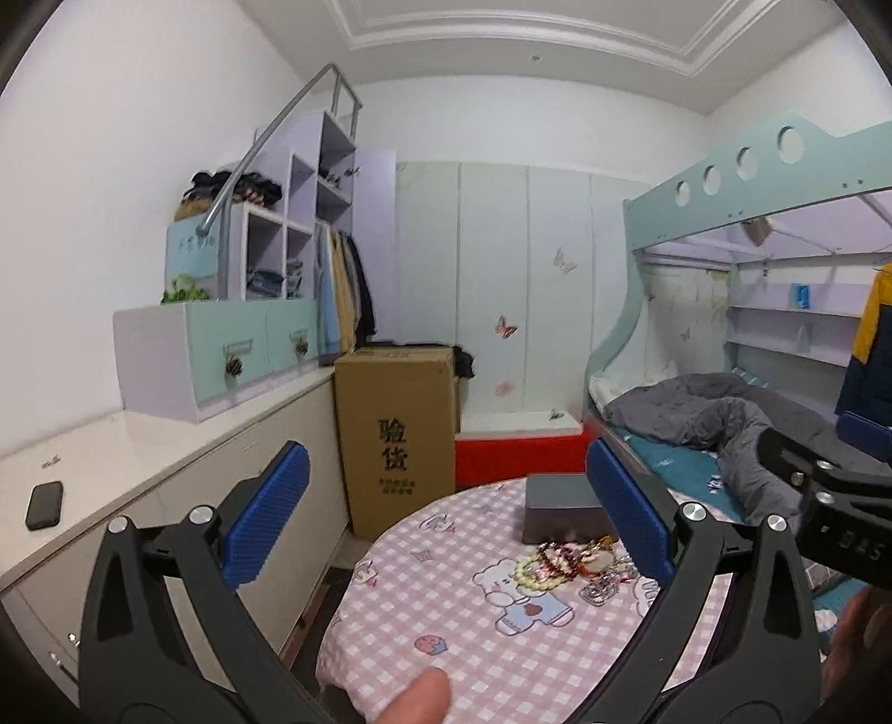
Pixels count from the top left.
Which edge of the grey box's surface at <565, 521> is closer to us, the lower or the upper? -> Upper
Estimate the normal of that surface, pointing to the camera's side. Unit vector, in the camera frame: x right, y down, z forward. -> (-0.22, 0.17, -0.96)
